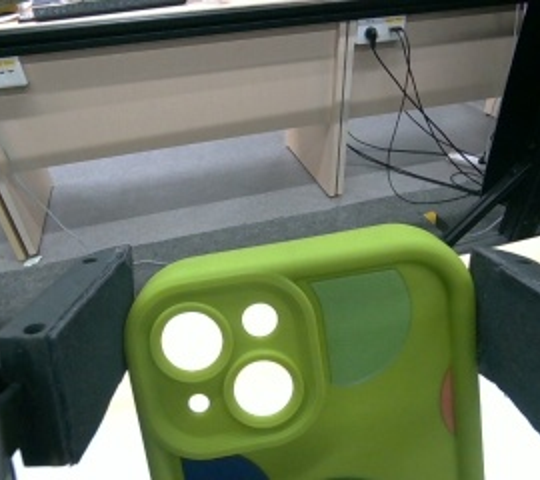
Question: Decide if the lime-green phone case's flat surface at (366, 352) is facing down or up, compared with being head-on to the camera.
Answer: Down.

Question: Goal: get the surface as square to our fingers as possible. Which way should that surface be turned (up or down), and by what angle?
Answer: Turn it 9 degrees down.

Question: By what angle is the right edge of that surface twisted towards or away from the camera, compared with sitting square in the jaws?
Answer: 2 degrees away from the camera.

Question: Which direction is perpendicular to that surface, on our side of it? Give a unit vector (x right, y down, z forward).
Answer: (0.06, 0.14, -0.99)

